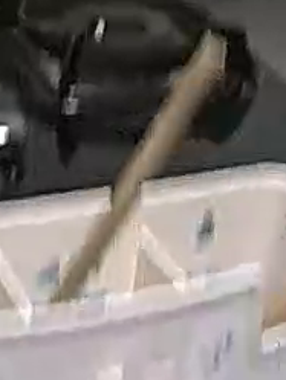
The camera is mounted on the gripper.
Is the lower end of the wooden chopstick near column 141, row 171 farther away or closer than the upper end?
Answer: Farther away
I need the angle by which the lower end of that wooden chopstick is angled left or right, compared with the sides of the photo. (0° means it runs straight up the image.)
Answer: 32° left
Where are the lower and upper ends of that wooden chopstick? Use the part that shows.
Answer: column 56, row 303 and column 223, row 38
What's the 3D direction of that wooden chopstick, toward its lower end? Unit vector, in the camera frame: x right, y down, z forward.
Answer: (-0.48, 0.76, 0.44)
